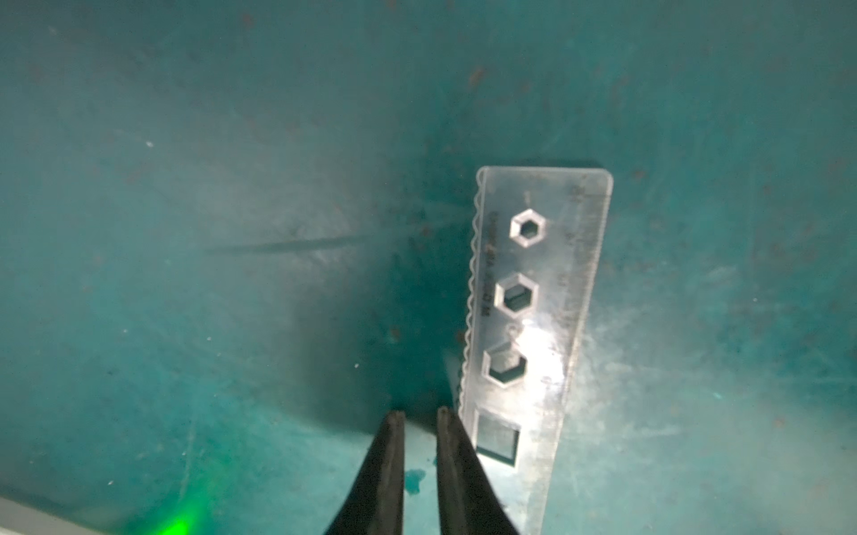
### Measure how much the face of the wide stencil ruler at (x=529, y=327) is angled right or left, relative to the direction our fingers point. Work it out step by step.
Normal (right, down, forward): x=-0.04, y=0.35, z=-0.94
Fingers: x=-0.01, y=-0.47, z=0.88
Result: 3 degrees left

